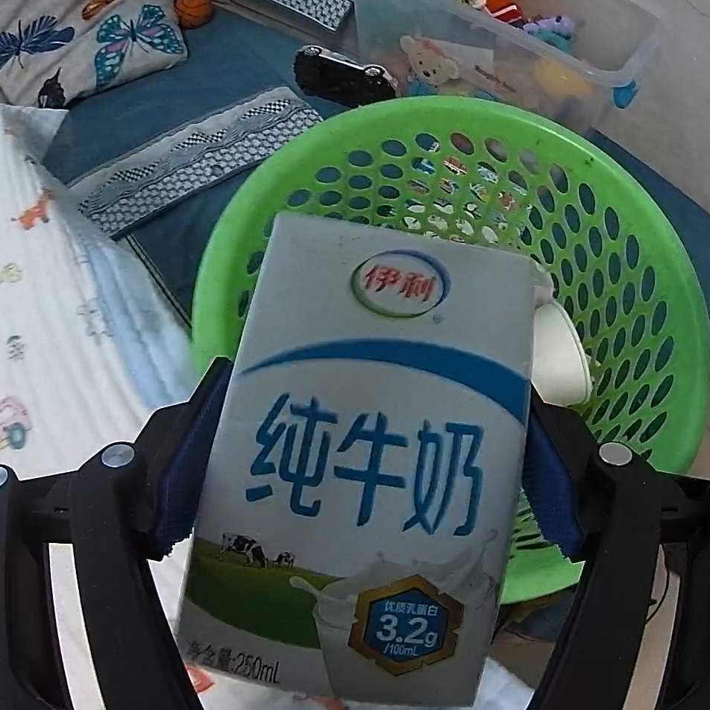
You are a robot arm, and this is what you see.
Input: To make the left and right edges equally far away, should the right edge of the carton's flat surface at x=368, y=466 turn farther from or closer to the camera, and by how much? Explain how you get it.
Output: Normal (right, down, forward): x=0.04, y=-0.30, z=-0.95
Result: turn it 4 degrees closer to the camera
